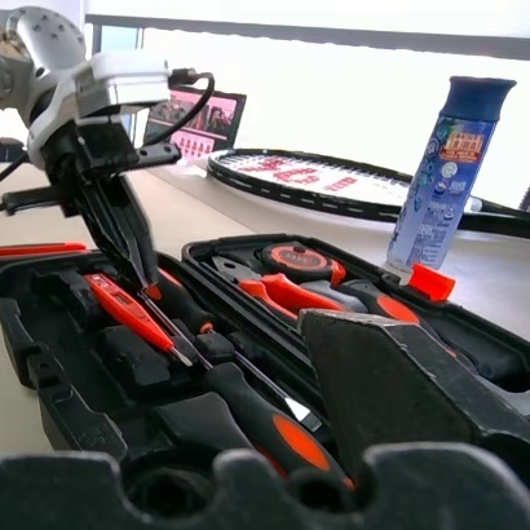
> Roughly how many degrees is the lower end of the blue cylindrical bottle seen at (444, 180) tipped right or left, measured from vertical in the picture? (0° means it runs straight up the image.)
Left by 21°
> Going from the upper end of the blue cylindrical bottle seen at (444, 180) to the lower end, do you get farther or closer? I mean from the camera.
Farther
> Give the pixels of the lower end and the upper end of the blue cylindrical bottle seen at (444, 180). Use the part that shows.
(409, 270) and (484, 77)
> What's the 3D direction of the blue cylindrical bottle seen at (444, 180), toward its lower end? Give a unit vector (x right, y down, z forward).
x=-0.20, y=0.91, z=0.36
